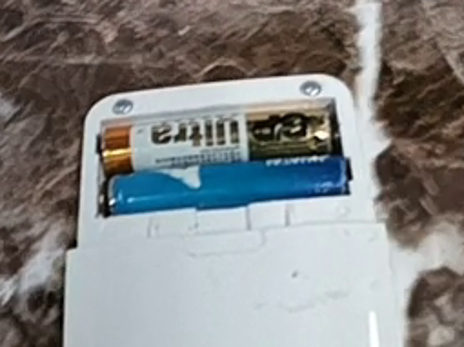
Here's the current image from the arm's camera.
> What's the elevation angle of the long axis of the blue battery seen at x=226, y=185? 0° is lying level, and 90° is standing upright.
1°
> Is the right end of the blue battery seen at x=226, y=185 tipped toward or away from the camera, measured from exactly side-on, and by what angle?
toward by 3°
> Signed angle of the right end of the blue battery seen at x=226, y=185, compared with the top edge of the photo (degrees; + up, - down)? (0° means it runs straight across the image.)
5
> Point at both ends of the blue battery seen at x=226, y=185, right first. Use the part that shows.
x=347, y=176 and x=105, y=198
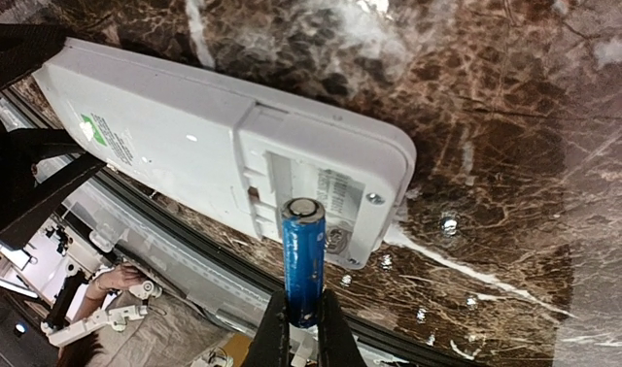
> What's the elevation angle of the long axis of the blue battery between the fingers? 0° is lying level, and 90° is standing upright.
22°
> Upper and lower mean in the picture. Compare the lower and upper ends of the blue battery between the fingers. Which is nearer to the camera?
upper
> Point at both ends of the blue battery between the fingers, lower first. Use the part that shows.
x=304, y=327 and x=303, y=198
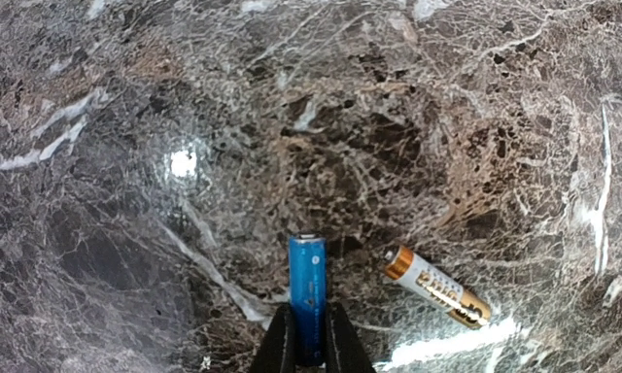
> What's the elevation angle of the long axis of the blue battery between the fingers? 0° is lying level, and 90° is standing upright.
2°
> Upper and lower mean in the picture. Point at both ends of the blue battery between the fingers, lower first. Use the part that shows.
x=312, y=365 and x=305, y=234
